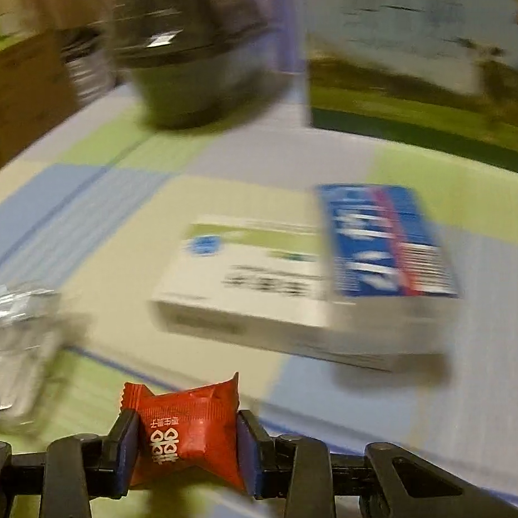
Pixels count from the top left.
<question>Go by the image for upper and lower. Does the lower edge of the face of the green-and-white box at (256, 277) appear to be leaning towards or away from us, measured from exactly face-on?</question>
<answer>towards</answer>
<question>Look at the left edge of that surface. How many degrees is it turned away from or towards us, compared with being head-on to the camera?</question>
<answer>5 degrees away</answer>
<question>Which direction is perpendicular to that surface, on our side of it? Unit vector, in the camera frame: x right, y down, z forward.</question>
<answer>x=-0.06, y=-0.73, z=-0.68</answer>
